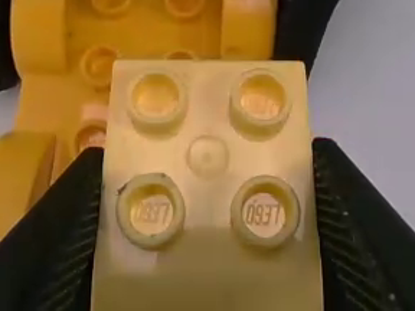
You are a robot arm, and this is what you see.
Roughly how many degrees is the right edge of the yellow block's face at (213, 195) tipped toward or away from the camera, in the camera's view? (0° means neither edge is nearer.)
1 deg away.

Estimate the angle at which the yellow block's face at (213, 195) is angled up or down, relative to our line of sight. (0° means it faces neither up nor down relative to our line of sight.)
9 deg up.

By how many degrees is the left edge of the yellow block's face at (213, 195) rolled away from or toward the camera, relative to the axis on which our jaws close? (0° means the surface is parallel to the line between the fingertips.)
1 deg toward.

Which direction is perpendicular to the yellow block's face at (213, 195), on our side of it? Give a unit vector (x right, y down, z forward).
[0.01, -0.22, -0.97]

